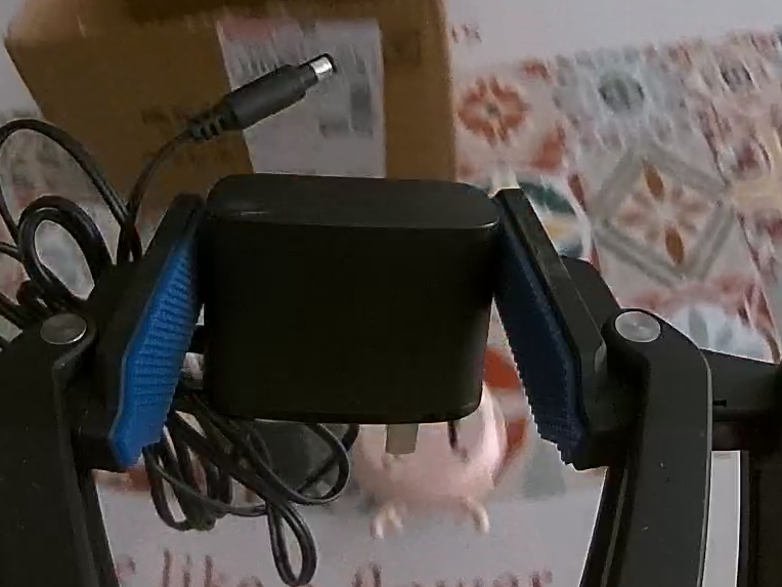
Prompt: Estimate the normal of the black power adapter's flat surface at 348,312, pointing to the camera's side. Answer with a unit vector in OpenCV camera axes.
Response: [0.06, 0.33, -0.94]

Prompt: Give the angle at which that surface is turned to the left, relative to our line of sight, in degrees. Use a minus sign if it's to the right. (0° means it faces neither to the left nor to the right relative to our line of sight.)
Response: 0

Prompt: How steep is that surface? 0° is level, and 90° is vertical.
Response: 47 degrees

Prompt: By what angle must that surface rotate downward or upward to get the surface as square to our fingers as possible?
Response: turn it down by 18 degrees

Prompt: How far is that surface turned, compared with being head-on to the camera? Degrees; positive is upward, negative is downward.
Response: -21

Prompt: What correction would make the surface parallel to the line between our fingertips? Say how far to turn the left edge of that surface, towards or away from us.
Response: turn it towards us by 1 degree

